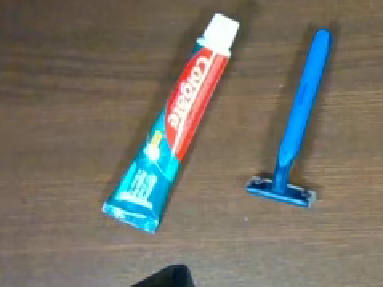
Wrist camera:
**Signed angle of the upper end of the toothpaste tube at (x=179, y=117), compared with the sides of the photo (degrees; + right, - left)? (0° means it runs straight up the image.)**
26

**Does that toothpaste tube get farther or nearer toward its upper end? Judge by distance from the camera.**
nearer

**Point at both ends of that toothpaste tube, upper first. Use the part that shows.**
(x=229, y=17) and (x=126, y=225)

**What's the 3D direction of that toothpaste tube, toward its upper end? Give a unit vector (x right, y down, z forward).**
x=0.39, y=-0.90, z=-0.19

